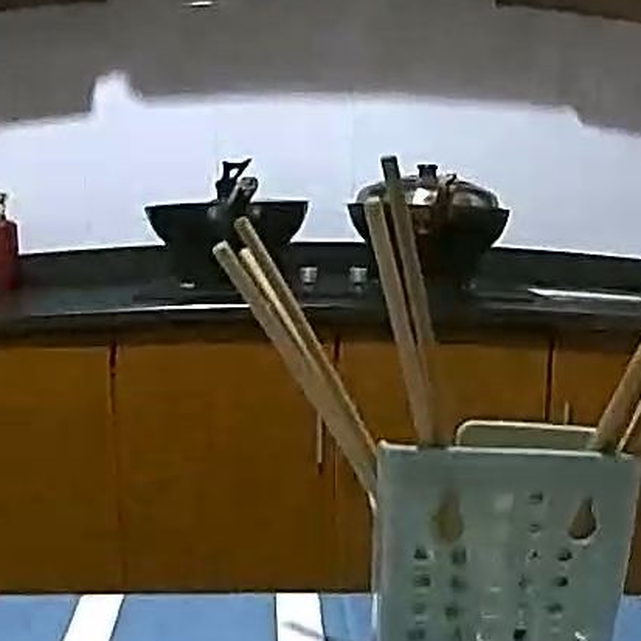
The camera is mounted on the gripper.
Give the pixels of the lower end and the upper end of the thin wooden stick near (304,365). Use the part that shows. (386,491) and (219,242)
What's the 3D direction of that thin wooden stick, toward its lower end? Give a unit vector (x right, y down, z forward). [0.55, 0.83, -0.11]
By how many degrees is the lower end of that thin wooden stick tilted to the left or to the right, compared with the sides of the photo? 34 deg to the right.
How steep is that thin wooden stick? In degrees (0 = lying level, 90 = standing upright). 54 deg.
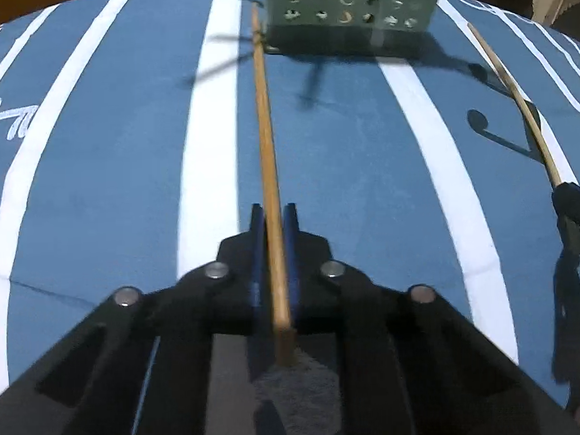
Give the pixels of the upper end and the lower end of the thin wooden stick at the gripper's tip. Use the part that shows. (255,4) and (286,365)
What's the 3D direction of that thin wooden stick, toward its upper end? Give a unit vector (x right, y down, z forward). [-0.11, -0.89, 0.45]
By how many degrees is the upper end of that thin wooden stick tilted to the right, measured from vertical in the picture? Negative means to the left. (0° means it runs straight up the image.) -5
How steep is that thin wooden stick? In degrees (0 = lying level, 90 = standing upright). 5 deg.
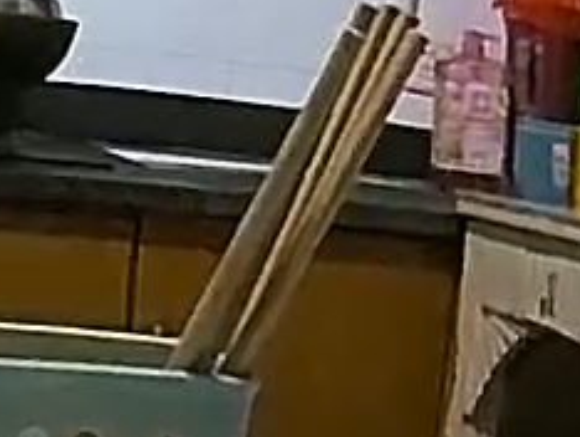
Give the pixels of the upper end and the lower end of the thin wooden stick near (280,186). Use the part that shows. (370,1) and (187,371)
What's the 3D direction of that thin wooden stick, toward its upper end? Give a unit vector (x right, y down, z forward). [0.46, -0.88, 0.06]
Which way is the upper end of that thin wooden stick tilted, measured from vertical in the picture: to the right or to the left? To the right.
